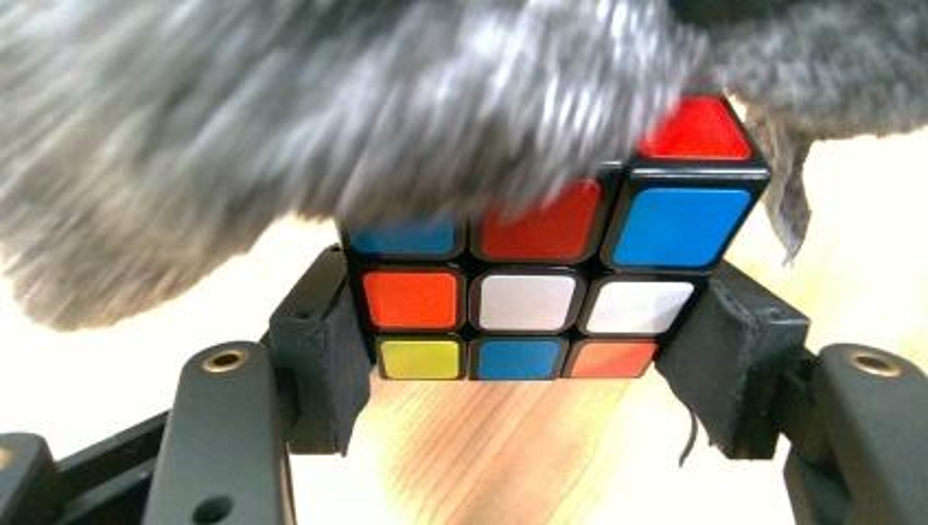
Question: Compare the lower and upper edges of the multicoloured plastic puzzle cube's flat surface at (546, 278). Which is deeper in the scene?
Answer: lower

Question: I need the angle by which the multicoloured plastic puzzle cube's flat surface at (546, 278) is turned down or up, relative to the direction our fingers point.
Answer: down by 26°

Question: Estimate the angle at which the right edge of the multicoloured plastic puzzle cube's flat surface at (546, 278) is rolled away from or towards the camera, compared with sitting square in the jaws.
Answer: away by 1°

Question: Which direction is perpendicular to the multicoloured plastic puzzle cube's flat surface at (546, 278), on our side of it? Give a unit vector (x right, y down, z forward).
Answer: (0.02, 0.68, -0.73)

